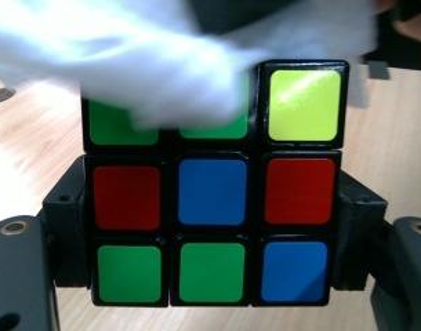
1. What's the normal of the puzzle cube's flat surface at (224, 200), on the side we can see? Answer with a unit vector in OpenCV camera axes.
x=0.08, y=0.15, z=-0.99
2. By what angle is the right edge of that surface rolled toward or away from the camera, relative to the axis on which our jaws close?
3° toward the camera
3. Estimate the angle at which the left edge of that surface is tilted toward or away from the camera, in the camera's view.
7° toward the camera
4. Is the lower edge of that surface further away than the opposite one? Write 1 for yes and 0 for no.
1
